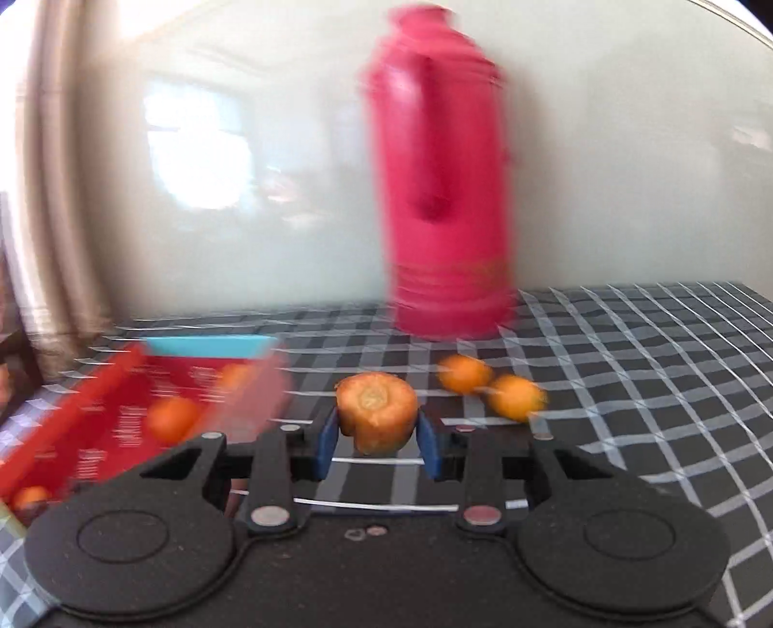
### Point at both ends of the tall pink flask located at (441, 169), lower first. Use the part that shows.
(448, 338) and (423, 4)

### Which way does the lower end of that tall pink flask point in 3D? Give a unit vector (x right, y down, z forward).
[0.09, 0.89, 0.44]

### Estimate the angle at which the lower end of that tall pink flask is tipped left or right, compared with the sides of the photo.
4 degrees right

